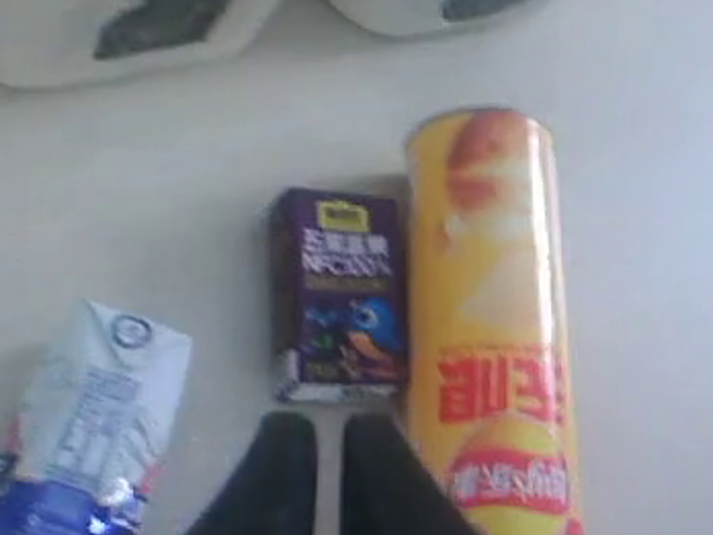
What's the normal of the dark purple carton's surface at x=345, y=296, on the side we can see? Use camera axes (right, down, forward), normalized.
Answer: [0.35, -0.36, -0.87]
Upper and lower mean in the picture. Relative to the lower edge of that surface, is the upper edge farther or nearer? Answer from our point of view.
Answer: Farther.
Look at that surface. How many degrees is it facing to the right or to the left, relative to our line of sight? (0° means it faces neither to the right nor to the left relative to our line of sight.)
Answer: Right by 21°.
